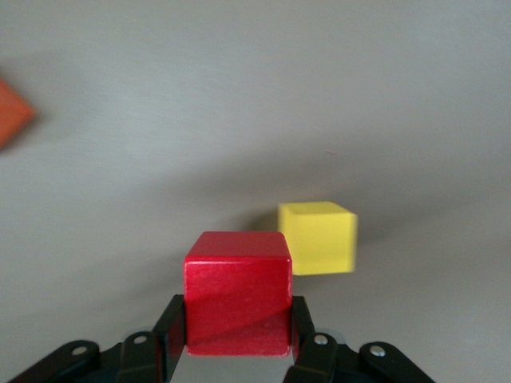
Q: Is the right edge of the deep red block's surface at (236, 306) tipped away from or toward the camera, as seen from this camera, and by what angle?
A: toward the camera by 4 deg
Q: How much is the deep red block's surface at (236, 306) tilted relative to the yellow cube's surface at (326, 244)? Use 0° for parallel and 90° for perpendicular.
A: 8 deg
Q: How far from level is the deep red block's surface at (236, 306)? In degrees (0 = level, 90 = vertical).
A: 10 deg
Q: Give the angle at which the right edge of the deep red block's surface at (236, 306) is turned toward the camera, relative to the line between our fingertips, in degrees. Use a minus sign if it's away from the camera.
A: 0
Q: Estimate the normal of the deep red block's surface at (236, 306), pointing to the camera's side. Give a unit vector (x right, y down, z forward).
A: (-0.01, 0.06, -1.00)
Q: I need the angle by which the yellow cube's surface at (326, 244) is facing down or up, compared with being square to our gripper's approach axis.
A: down by 3 deg
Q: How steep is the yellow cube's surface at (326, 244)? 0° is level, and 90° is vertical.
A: 2 deg
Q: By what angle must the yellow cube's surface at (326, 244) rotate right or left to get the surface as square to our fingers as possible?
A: turn it left by 6 deg
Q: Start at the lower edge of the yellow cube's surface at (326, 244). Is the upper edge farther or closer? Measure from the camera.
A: closer
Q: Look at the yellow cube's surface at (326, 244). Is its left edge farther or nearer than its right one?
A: nearer
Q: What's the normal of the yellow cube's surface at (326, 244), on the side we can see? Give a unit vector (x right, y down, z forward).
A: (0.10, 0.13, -0.99)
